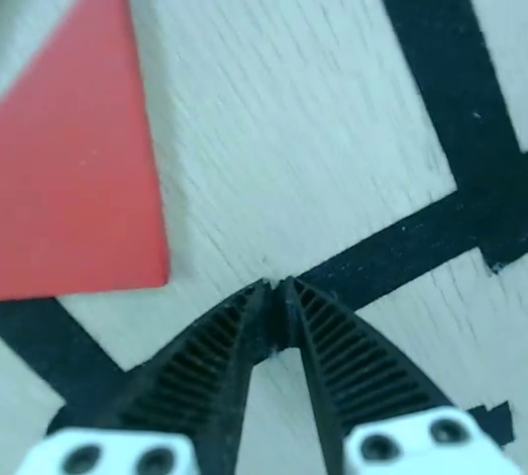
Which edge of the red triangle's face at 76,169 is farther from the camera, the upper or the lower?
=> the lower edge
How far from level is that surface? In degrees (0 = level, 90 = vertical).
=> 1 degree
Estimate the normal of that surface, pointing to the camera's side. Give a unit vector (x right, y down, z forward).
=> [0.02, 0.39, -0.92]
